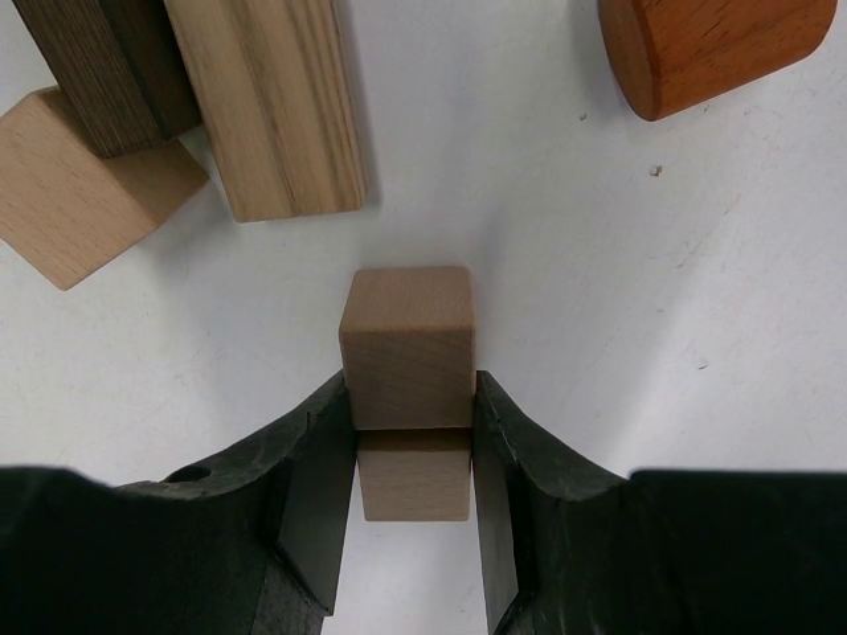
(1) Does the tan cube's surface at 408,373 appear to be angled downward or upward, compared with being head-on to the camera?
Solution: downward
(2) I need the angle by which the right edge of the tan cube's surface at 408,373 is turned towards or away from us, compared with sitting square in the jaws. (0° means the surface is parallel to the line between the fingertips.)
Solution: towards us by 1°
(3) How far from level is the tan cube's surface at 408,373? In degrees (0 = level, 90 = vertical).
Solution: 2°
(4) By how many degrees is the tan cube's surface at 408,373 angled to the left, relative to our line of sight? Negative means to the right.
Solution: 5
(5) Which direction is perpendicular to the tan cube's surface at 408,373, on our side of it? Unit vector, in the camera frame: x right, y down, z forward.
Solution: (-0.05, 0.54, -0.84)
